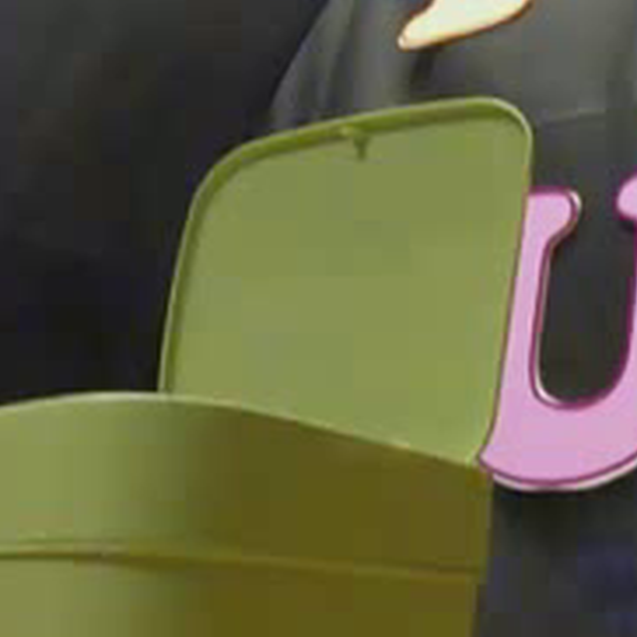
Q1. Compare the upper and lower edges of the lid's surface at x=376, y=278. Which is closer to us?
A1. The lower edge.

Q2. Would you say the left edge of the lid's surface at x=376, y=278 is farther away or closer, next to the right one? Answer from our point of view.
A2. Farther away.

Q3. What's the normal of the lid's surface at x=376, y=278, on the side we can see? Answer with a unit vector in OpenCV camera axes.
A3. (-0.60, -0.21, -0.78)

